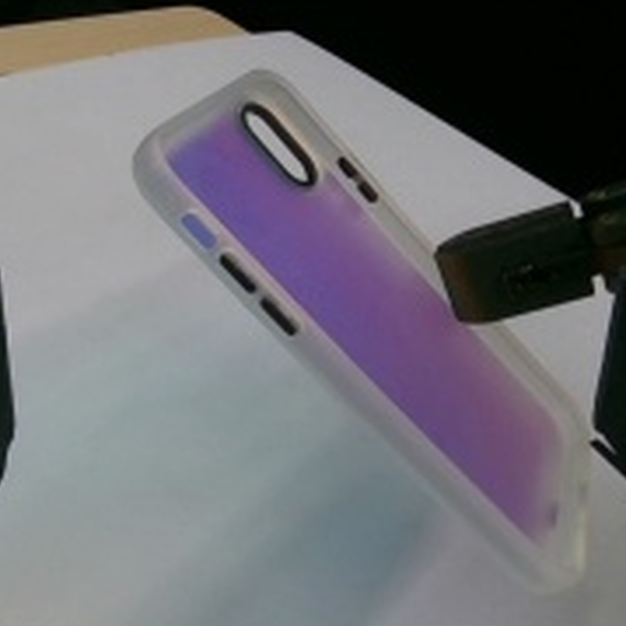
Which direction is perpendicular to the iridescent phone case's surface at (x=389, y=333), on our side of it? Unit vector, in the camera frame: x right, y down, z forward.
x=0.67, y=-0.56, z=-0.49

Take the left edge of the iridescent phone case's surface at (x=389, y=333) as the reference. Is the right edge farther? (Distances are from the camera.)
Yes

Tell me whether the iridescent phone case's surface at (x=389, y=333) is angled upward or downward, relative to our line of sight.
Up

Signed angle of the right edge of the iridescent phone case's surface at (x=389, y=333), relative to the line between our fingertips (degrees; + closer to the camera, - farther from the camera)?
-39

